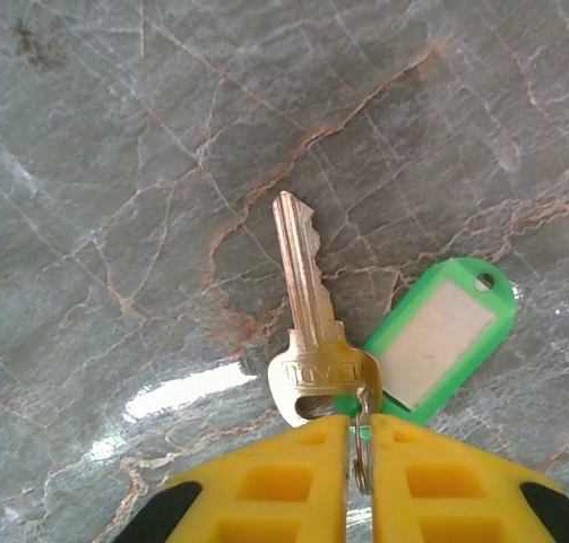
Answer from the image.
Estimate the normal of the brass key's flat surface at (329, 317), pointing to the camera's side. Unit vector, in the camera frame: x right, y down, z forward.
(-0.16, 0.25, -0.95)
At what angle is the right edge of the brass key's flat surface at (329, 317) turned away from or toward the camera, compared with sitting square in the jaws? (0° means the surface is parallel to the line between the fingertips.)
0°.
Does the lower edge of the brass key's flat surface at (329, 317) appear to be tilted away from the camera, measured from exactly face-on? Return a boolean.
True
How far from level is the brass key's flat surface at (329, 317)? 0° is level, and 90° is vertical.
5°.
